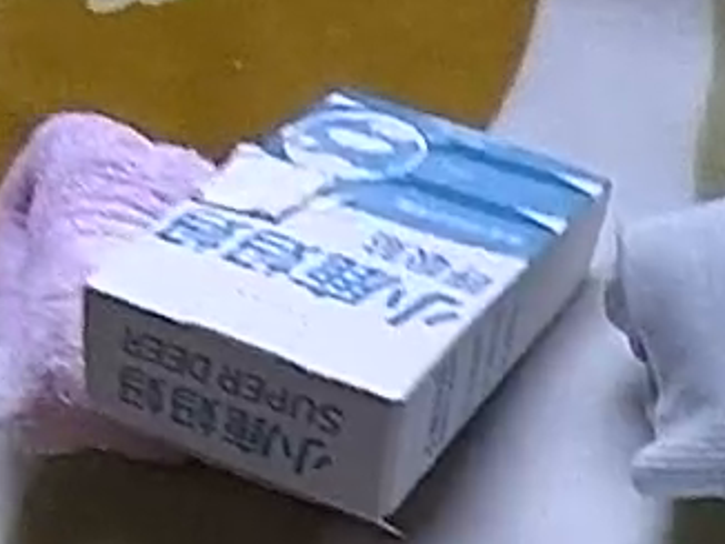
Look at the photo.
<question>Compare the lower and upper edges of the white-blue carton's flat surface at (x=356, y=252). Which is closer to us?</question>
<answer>Lower</answer>
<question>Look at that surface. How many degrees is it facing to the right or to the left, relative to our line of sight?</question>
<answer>9 degrees right</answer>
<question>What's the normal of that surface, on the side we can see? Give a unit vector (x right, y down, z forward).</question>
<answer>[0.09, -0.81, -0.58]</answer>
